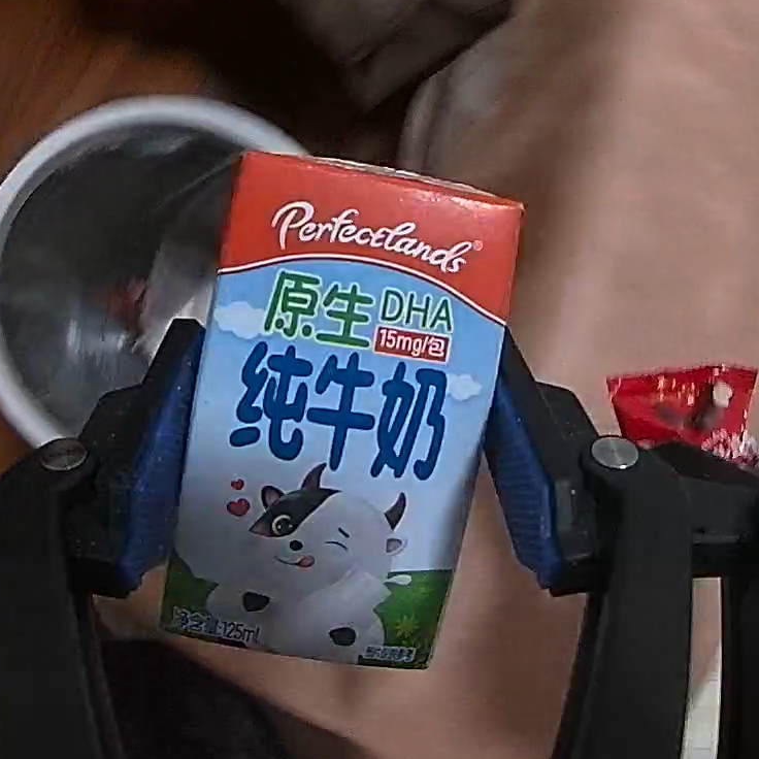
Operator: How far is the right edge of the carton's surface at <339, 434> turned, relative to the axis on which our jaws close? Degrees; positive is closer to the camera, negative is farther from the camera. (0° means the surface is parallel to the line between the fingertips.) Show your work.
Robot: Normal (right, down, forward): [0.10, 0.13, -0.99]
Line between the fingertips: [1.00, -0.01, 0.08]
Result: -1
